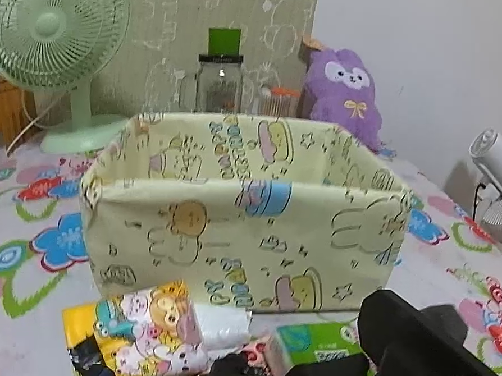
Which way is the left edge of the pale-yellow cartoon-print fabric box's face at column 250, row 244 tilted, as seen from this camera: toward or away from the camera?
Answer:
toward
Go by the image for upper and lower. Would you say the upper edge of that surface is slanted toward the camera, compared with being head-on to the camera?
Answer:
yes
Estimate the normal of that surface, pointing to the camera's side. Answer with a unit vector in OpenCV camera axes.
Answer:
x=0.12, y=0.45, z=-0.89
